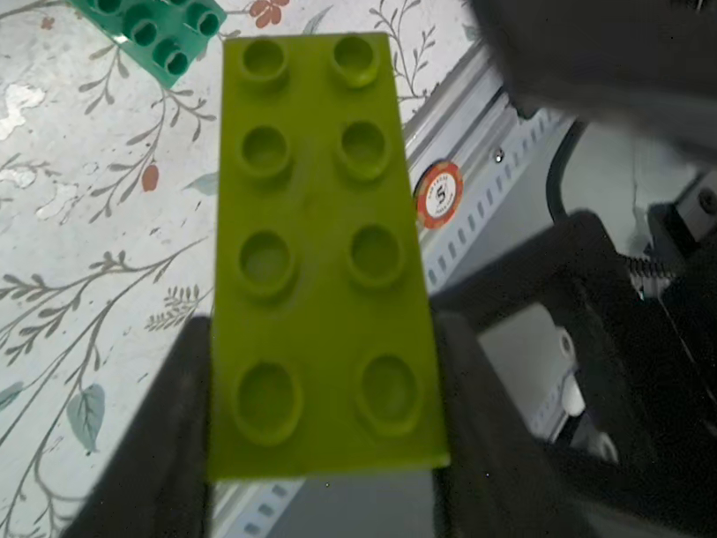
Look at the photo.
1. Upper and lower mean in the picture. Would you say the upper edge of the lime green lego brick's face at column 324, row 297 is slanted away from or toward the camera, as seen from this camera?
away
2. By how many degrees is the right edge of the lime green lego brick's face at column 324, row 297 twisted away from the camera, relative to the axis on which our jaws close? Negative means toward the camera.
3
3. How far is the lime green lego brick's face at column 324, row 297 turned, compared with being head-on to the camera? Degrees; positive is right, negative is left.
2
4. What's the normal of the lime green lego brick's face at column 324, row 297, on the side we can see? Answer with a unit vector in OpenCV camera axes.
(0.09, -0.34, -0.94)
